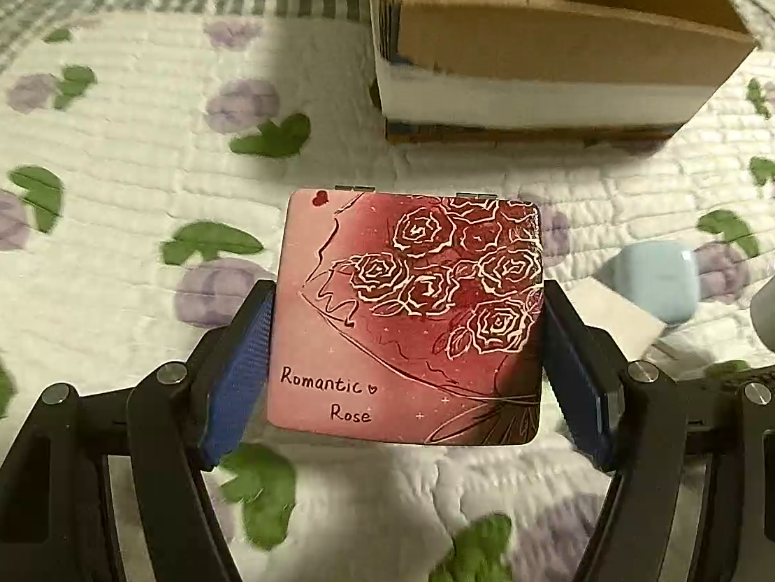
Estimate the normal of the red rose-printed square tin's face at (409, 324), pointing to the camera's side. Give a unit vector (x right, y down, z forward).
[-0.05, -0.15, -0.99]
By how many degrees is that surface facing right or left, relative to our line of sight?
0°.
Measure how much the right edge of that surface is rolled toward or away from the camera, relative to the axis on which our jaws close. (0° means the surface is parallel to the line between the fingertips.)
2° toward.
